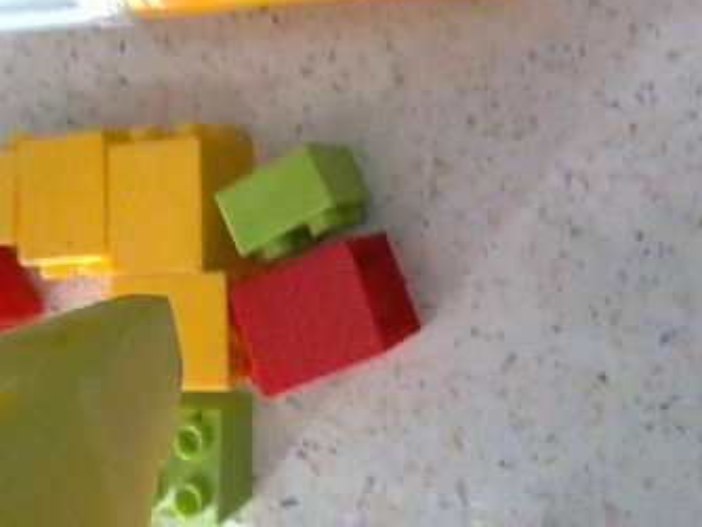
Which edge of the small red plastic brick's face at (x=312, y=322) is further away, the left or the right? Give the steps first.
Normal (right, down, forward): [-0.36, 0.13, -0.92]
Result: Left.

